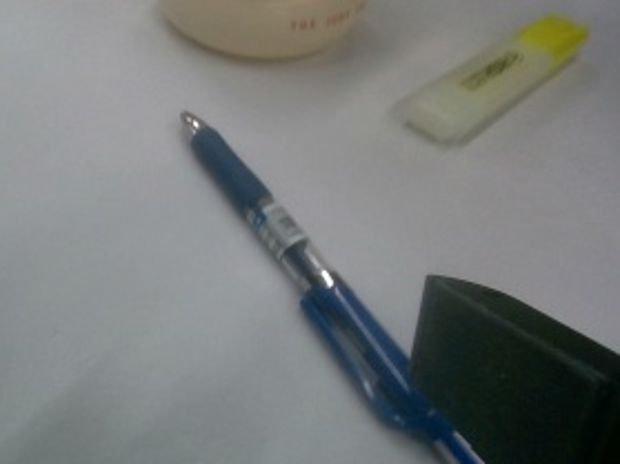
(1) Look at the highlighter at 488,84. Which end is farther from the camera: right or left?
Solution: Right.
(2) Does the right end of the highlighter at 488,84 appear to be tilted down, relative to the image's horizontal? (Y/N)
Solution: N
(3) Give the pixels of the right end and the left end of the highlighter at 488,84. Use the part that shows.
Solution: 583,24 and 412,132
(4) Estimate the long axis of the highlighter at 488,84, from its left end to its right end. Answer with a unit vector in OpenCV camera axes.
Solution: (0.64, -0.45, 0.62)
